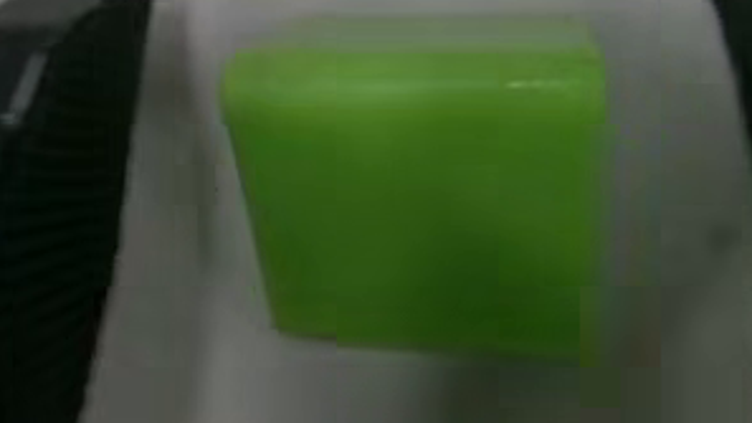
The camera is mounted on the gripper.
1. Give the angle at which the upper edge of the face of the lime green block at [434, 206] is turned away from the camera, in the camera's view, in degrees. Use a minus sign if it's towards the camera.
-35
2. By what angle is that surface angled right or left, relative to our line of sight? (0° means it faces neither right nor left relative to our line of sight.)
Left by 8 deg
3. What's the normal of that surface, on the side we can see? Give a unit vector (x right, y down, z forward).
x=-0.16, y=0.57, z=-0.80
